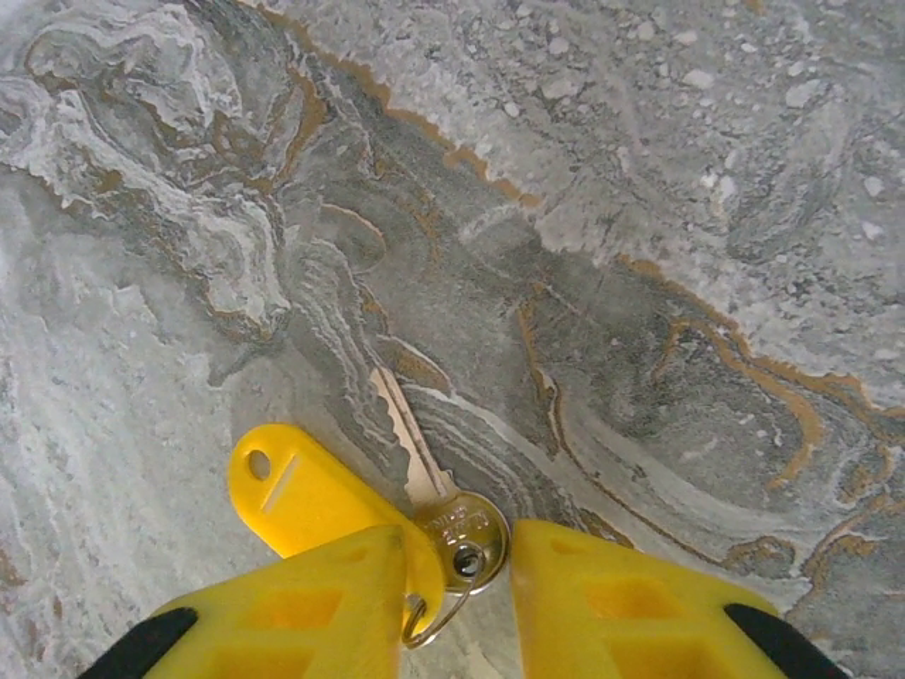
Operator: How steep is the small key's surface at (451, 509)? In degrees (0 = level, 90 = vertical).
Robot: 3 degrees
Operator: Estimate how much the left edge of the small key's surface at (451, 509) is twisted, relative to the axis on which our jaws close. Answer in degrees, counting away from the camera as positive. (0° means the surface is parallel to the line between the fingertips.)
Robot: 12
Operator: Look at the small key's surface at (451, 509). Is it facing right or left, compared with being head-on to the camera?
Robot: left
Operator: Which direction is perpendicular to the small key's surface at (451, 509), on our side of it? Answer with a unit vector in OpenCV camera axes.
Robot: x=-0.22, y=-0.09, z=-0.97
